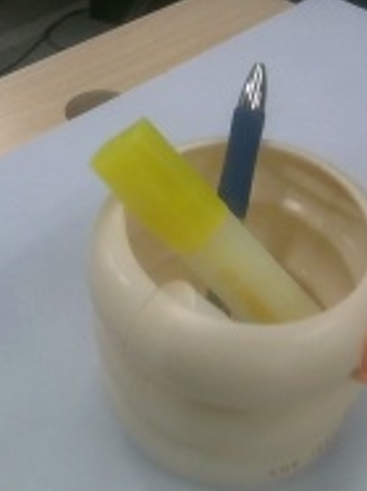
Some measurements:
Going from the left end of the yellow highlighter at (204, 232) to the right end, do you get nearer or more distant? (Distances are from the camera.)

More distant.

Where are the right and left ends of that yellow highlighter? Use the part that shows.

(301, 328) and (111, 139)

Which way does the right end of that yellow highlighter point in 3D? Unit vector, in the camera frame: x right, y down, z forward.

(0.66, 0.63, 0.41)

